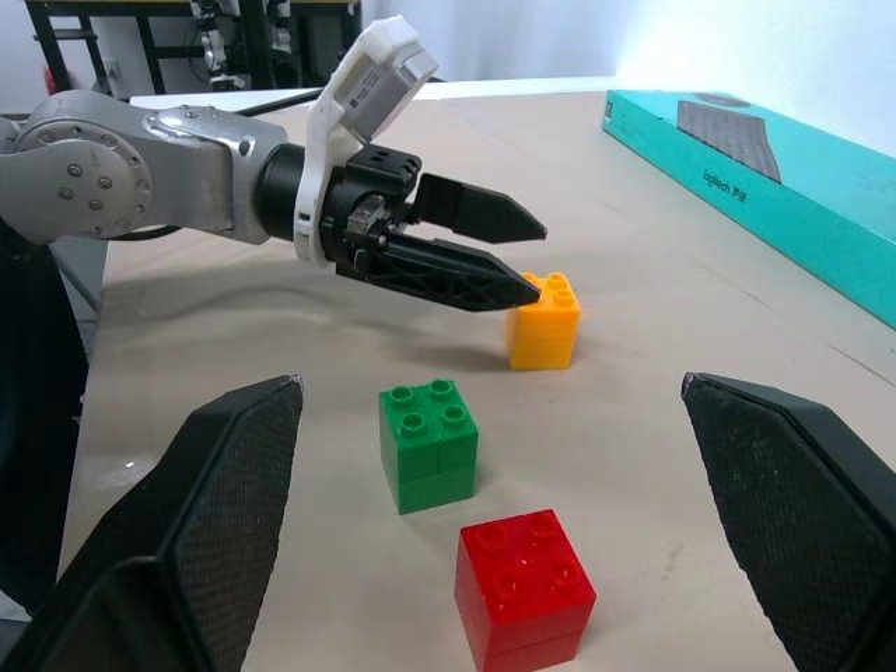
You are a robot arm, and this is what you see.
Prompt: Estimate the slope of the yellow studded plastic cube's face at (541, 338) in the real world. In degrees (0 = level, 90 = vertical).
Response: 90°

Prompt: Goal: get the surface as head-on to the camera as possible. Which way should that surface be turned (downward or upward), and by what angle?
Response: turn it 37° up

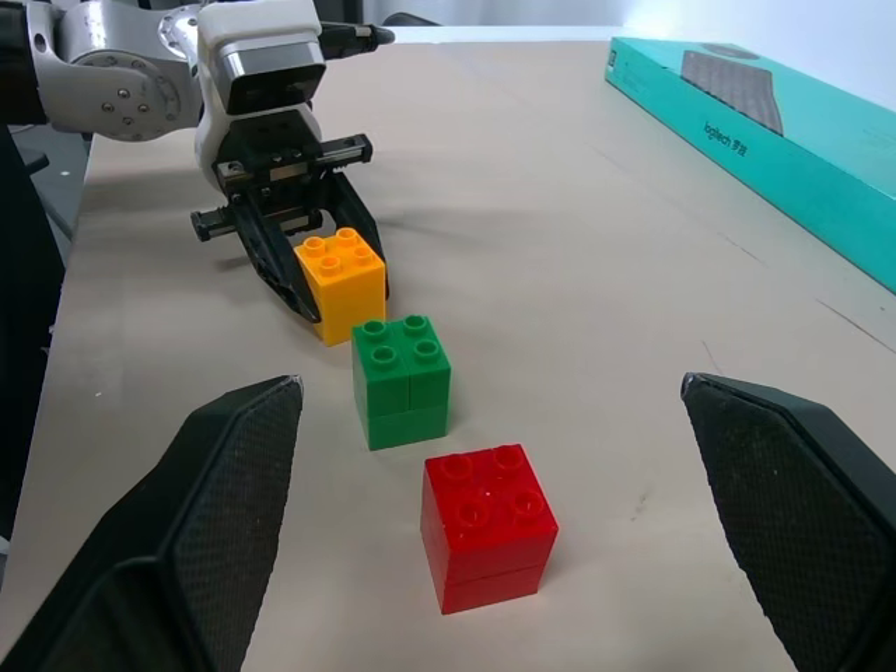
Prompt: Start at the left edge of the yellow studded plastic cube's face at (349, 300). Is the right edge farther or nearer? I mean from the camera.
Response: farther

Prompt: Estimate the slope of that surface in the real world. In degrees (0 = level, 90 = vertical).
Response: 89°

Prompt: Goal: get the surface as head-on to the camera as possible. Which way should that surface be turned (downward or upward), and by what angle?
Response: turn it 37° up

